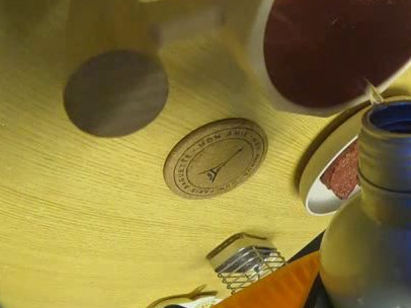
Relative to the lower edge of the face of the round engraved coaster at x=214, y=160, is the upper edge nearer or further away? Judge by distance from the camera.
Nearer.
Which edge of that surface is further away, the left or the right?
Right.
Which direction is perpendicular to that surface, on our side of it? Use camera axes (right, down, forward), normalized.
[0.31, 0.66, -0.68]
